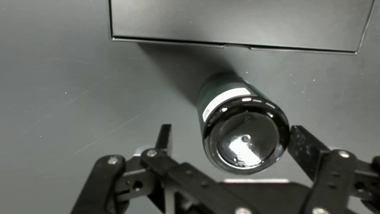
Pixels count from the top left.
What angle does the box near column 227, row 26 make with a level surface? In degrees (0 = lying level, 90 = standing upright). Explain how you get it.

Ends: left column 109, row 23; right column 366, row 29
Axis, right to left (right, down, forward): (-1.00, 0.00, -0.04)
Up: (0.03, 0.35, -0.94)
Result: 0 deg

